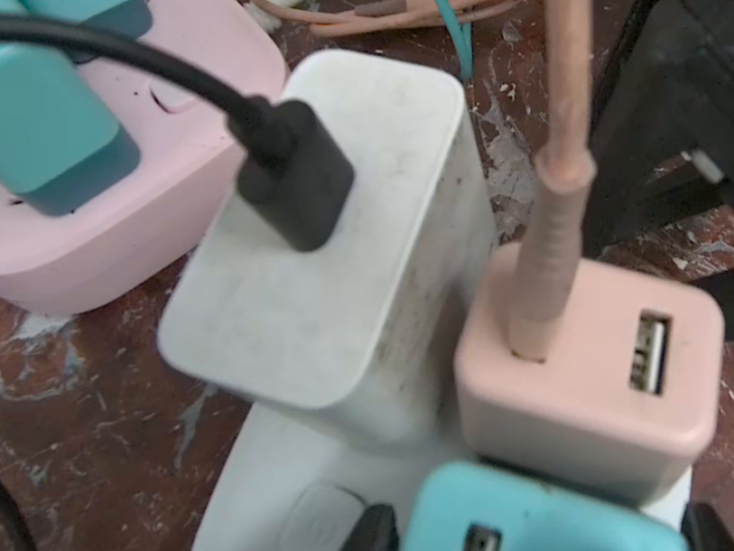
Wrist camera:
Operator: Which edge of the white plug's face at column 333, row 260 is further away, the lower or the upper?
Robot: Upper
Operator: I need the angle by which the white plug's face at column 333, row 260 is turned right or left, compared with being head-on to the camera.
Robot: Left by 20°
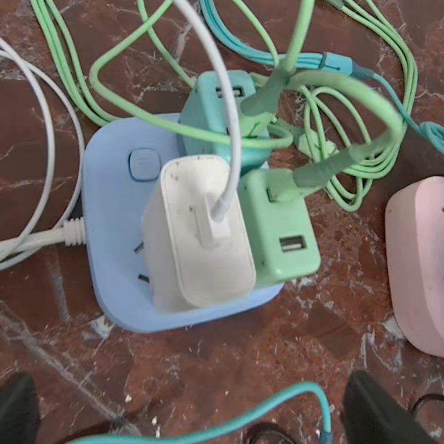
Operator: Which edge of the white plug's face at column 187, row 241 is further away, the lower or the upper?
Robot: Upper
